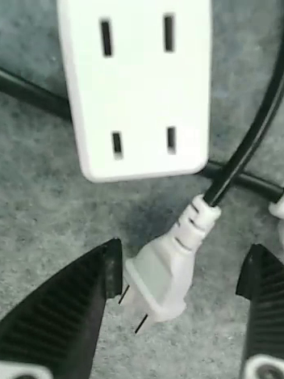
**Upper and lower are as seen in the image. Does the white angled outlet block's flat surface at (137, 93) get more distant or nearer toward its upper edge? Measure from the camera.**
nearer

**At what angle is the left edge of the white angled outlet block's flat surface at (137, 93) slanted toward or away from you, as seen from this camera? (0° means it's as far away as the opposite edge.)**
0 deg

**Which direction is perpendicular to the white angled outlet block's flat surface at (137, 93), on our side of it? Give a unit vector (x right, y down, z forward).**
x=0.01, y=0.44, z=-0.90

